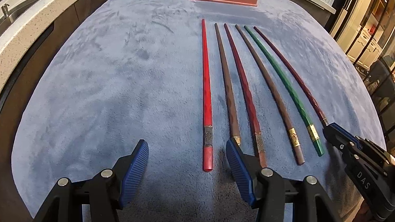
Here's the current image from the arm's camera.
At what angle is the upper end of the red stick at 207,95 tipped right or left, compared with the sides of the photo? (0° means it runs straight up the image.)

2° left

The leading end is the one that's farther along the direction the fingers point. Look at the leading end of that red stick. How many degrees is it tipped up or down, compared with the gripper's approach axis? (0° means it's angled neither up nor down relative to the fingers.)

39° up

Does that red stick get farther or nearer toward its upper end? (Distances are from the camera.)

Farther

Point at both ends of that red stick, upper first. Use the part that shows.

203,19 and 208,171

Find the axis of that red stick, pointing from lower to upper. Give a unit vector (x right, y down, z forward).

x=0.01, y=-0.86, z=0.52

